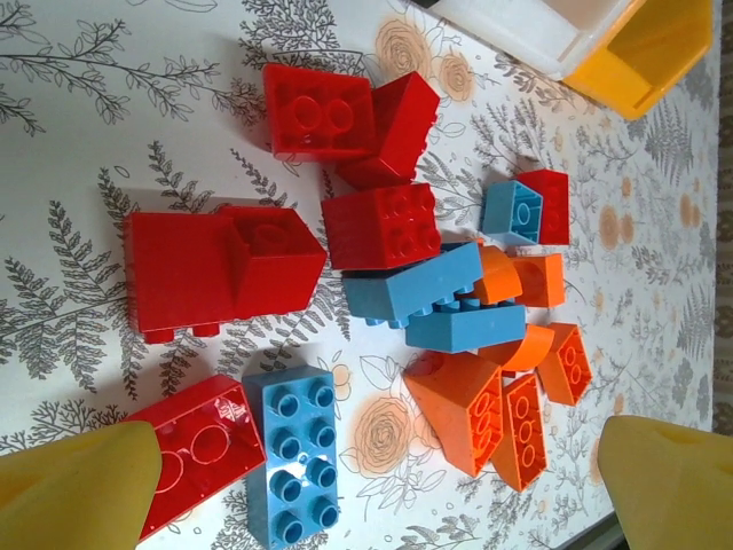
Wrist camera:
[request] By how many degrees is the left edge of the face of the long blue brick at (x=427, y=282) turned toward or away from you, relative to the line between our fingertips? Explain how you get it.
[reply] Normal (right, down, forward): x=0.63, y=0.00, z=-0.78
Line between the fingertips: x=1.00, y=-0.02, z=-0.02
Result: 40° toward
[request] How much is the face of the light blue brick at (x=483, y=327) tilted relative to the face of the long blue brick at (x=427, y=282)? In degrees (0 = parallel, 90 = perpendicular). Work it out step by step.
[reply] Normal (right, down, forward): x=0.62, y=0.03, z=-0.78
Other normal: x=0.63, y=0.00, z=-0.78
Result: 2°
